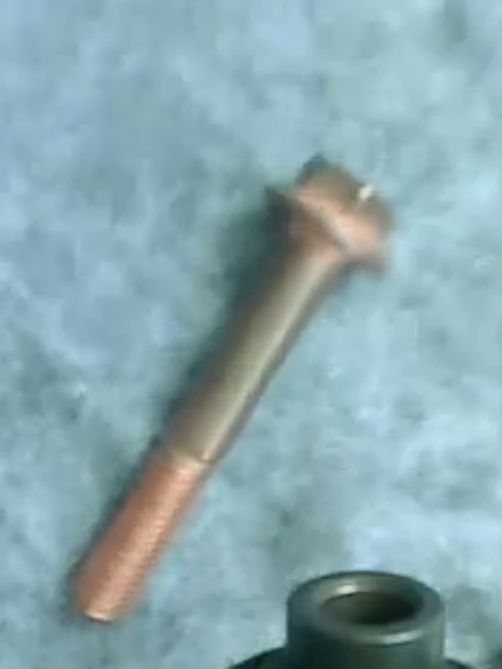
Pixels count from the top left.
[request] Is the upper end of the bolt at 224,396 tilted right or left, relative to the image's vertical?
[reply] Right.
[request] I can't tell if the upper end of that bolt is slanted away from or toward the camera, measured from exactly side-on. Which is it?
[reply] Toward.
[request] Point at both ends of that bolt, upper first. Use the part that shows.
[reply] 363,181 and 83,613
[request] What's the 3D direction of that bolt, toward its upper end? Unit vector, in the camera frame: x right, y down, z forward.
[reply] (0.54, -0.83, -0.08)
